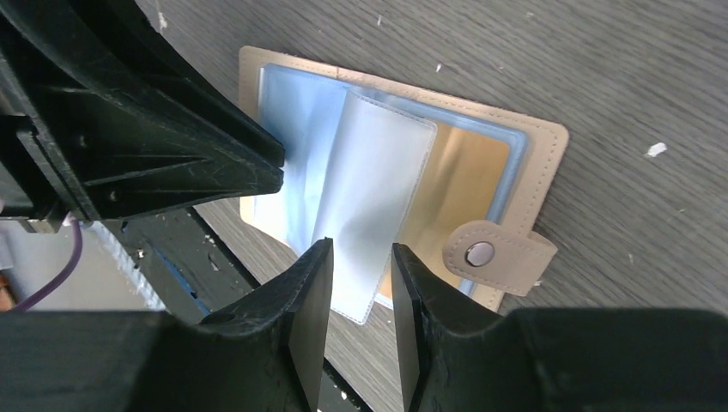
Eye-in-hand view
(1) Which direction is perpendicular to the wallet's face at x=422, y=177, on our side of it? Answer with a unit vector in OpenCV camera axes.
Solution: [-0.40, 0.27, -0.88]
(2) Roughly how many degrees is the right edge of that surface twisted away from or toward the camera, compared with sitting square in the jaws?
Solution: 23 degrees toward.
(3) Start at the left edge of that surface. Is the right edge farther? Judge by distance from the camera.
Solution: No.
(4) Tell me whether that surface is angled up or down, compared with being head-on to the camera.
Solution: Down.
